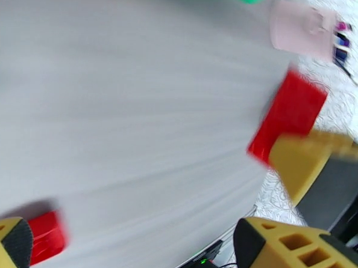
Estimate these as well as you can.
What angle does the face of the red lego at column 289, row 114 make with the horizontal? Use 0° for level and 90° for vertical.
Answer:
68 degrees.
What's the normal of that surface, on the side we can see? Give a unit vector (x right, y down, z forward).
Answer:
(-0.28, 0.16, -0.95)
